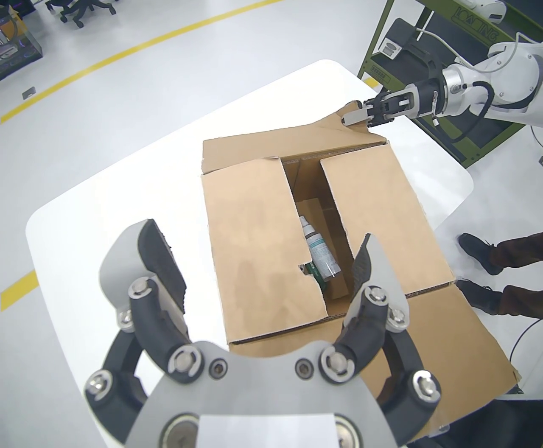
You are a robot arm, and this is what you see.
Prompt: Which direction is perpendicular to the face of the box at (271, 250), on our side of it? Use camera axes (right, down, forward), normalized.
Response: [0.03, -0.40, -0.92]

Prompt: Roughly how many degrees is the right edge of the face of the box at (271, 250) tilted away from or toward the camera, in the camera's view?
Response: Away from the camera by 2°

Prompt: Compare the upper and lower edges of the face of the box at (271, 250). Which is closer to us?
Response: The lower edge

